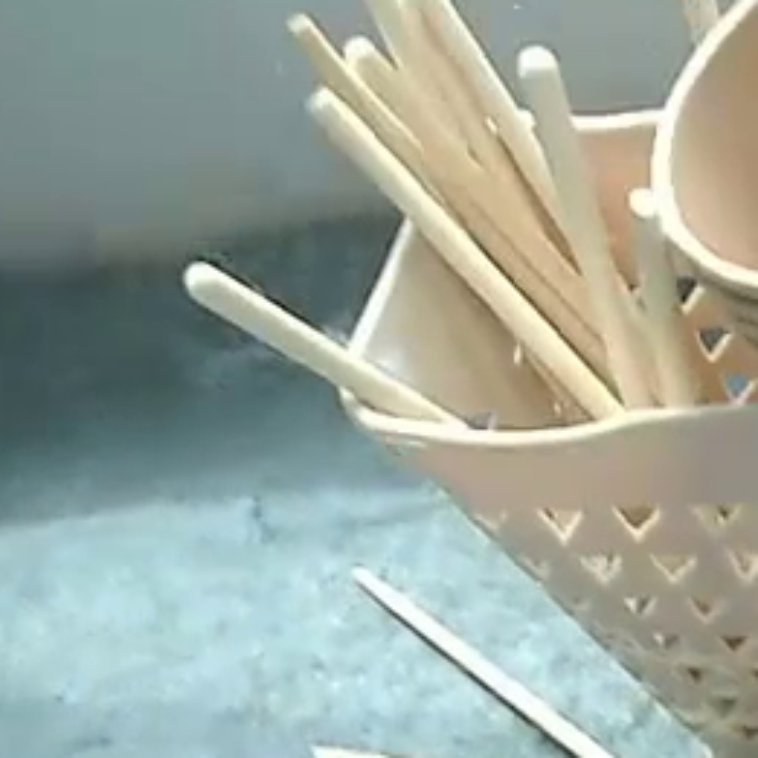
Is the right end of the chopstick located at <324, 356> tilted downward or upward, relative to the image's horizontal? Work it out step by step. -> Ends: right <454, 431>; left <184, 273>
Result: down
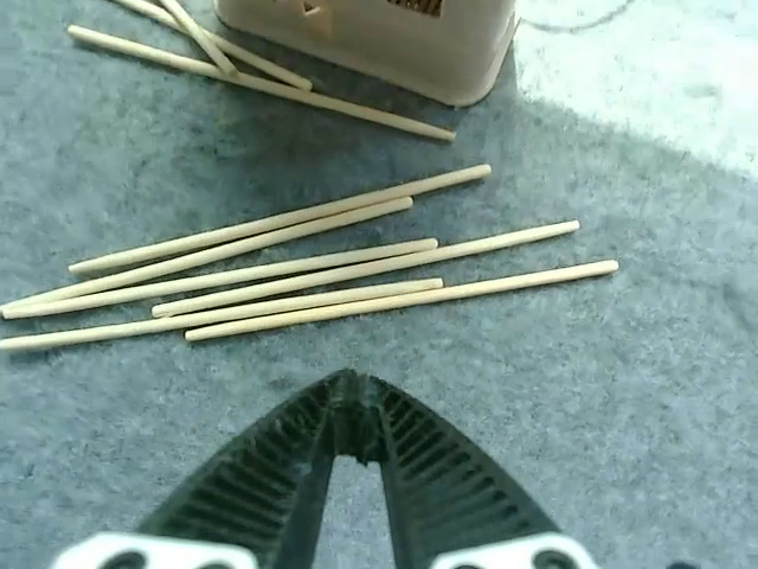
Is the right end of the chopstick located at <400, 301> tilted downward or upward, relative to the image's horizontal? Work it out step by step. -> Ends: right <618, 266>; left <185, 336>
Result: up
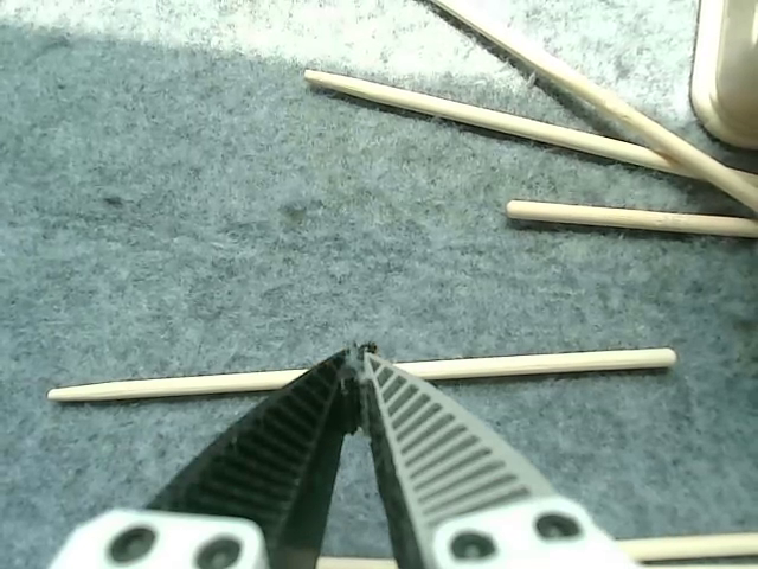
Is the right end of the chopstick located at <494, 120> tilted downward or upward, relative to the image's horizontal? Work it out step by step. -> Ends: right <702, 171>; left <304, 74>
Result: down
